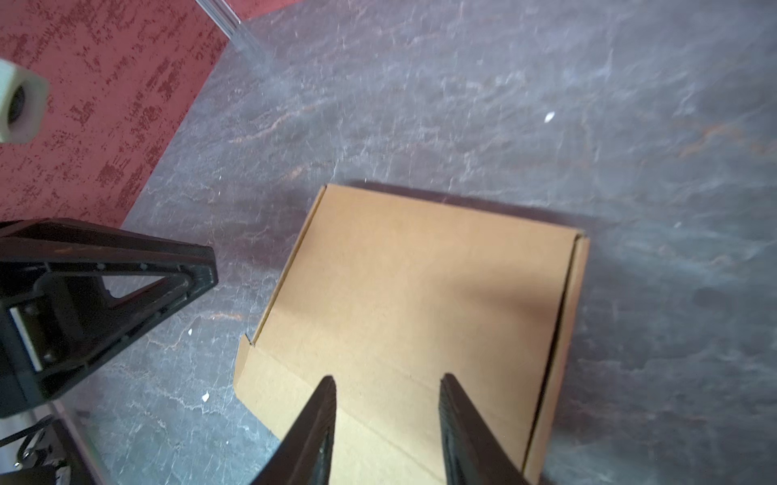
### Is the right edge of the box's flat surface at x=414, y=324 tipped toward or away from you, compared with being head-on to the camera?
Toward

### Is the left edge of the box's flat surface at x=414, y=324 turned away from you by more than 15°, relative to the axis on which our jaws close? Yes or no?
Yes

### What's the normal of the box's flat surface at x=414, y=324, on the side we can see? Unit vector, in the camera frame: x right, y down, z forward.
(-0.40, -0.35, -0.84)

